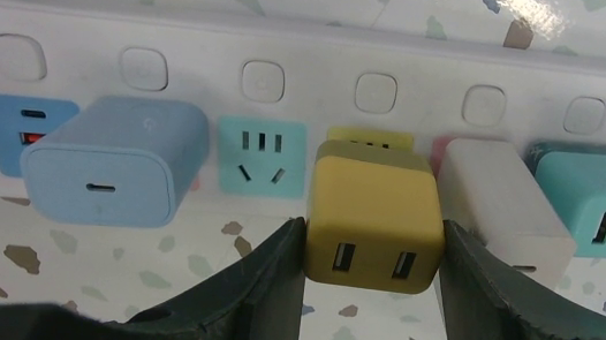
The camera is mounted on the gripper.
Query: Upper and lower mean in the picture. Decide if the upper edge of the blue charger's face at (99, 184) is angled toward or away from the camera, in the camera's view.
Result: Toward the camera.
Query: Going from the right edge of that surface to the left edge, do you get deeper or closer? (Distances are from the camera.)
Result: Deeper.
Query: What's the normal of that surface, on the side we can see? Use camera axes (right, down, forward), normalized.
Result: (-0.07, 0.44, -0.90)
